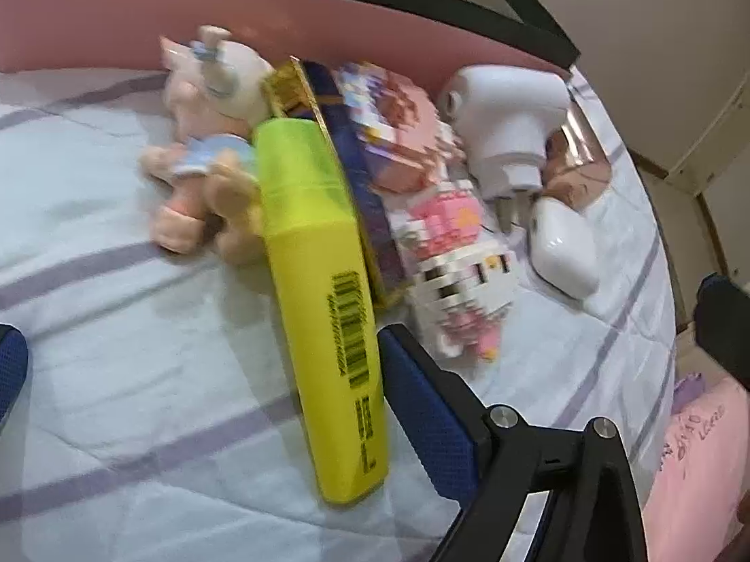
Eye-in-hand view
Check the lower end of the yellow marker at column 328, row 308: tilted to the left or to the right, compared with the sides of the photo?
Right
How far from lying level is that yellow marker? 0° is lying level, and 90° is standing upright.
20°
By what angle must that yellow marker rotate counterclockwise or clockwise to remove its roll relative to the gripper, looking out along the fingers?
Turn it 12° CW
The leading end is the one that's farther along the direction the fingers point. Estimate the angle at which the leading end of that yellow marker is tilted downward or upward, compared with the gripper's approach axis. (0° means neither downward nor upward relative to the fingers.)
64° up
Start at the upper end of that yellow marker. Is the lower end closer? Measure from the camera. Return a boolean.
False
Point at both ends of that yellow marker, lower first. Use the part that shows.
column 353, row 501 and column 286, row 116
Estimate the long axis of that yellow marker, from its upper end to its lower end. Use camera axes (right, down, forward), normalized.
[0.20, 0.98, 0.08]
